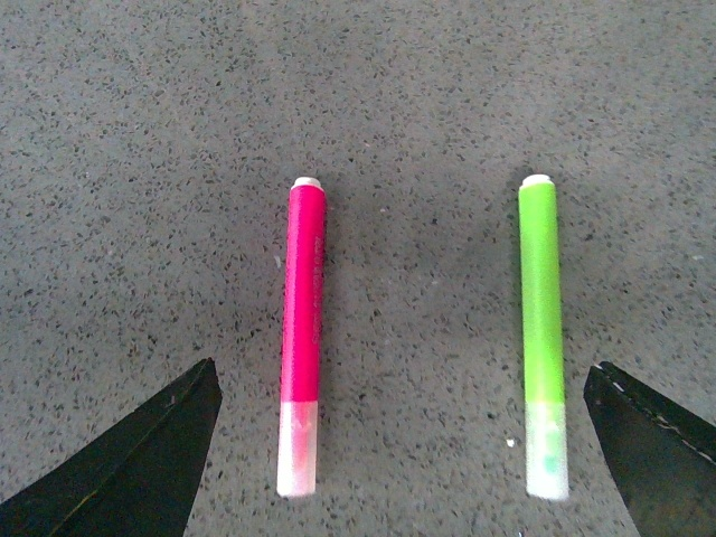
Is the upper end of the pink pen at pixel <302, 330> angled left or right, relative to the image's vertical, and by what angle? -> 3° right
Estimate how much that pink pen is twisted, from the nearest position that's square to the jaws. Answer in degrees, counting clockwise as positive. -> 0
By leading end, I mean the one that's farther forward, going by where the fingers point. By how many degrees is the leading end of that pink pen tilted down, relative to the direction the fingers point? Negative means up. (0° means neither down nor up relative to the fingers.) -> -46
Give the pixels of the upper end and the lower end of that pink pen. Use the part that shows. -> <310, 177> and <294, 496>
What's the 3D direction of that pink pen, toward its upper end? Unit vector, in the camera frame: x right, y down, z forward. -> (0.02, -0.97, 0.25)
